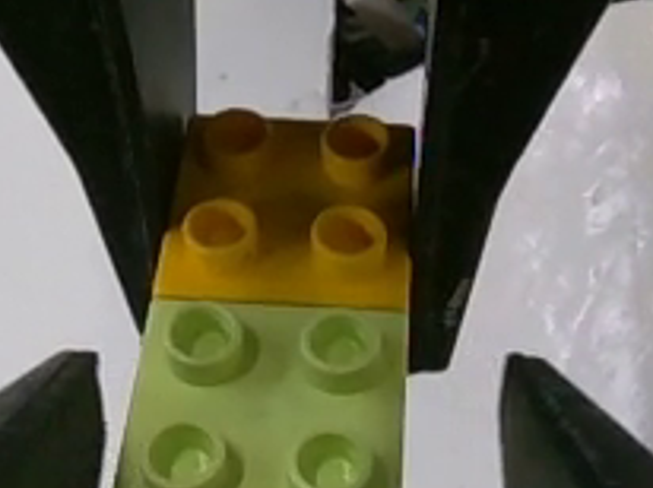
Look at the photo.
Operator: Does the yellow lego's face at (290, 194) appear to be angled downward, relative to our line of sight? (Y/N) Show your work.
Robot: Normal (right, down, forward): (-0.01, -0.62, -0.79)
Result: N
